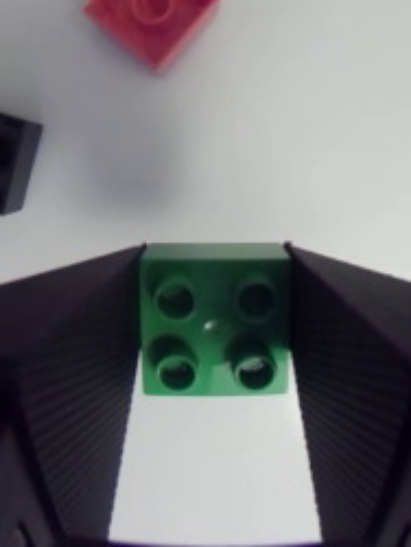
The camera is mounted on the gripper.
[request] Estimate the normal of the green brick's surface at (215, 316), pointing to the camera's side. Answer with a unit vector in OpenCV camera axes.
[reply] x=-0.03, y=0.26, z=-0.96
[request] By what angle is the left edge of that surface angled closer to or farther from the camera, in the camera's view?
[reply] 1° farther.
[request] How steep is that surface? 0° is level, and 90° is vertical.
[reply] 4°.
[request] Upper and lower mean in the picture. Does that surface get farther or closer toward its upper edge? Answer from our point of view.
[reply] Closer.
